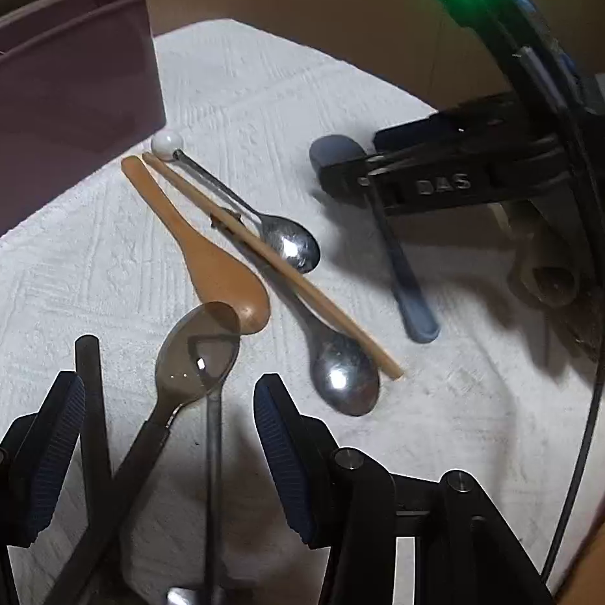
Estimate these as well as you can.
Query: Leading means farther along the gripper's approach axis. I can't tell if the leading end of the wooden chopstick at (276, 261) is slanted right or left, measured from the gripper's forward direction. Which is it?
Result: left
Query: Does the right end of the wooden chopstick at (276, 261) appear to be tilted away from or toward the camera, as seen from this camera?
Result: toward
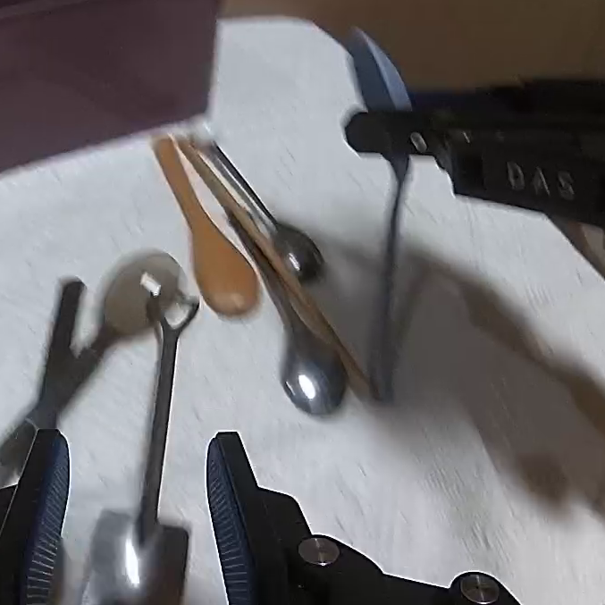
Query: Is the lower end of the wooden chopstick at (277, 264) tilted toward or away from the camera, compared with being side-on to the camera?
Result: toward
